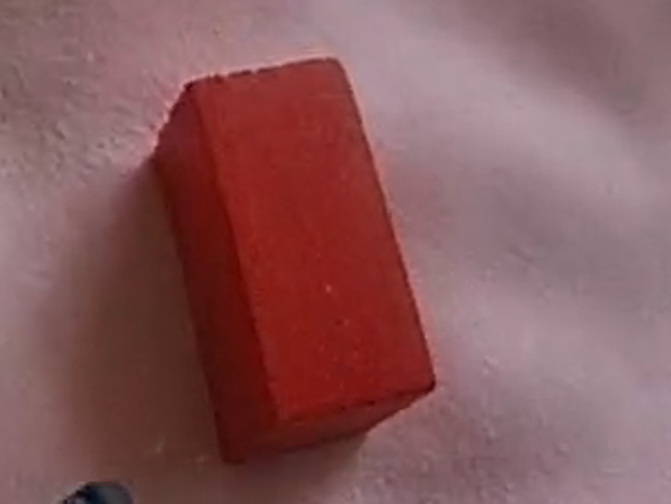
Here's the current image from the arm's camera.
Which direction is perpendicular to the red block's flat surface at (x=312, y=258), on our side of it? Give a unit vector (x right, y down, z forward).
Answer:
x=0.40, y=-0.34, z=-0.85
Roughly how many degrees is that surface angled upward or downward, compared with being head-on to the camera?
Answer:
up by 21 deg
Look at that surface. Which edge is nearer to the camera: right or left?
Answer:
left
